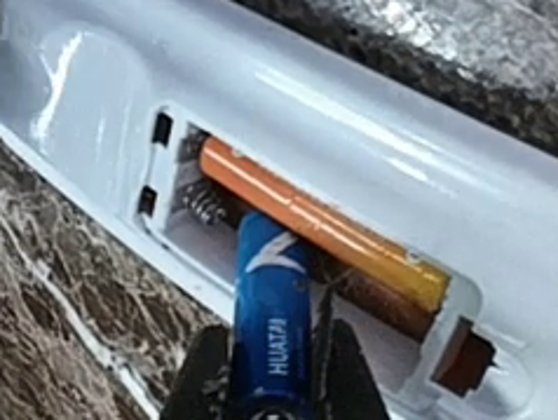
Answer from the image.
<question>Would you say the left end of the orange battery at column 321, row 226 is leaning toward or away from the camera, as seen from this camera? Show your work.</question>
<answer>Ends: left column 200, row 149; right column 444, row 298
Axis, right to left (right, down, forward): x=-0.77, y=-0.50, z=0.40
Result: away</answer>
